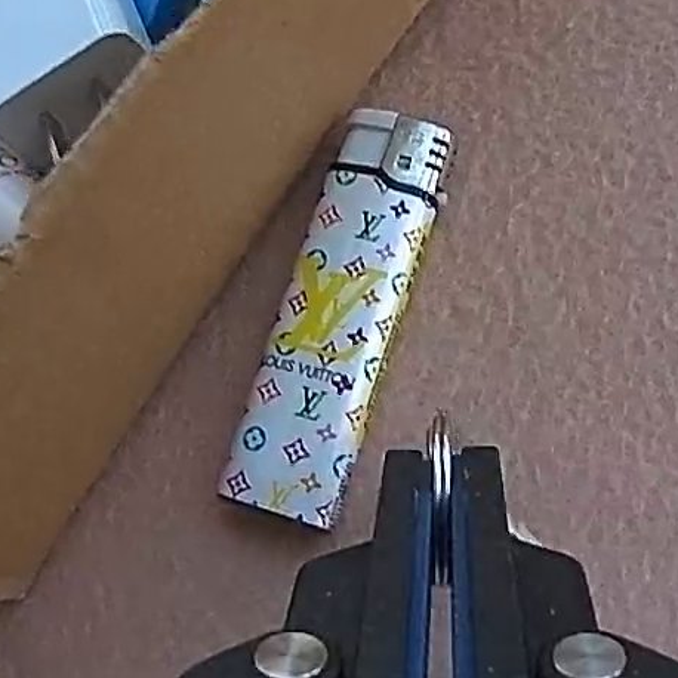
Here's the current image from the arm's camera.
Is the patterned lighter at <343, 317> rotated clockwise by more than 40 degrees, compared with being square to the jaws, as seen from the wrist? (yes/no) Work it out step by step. Ends: upper <413, 116>; lower <276, 518>
Axis, lower to upper (right, down, forward): x=0.32, y=-0.93, z=0.21
Fingers: x=0.10, y=-0.36, z=0.93
Result: no
